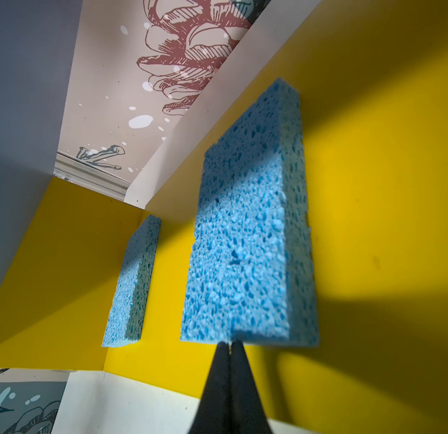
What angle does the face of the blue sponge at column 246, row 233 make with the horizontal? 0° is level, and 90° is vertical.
2°
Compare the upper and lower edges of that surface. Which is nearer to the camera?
lower
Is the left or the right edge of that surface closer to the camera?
right
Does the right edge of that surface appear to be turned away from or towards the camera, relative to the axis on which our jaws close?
towards
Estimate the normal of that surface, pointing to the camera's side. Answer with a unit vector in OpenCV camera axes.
(-0.80, -0.33, -0.50)
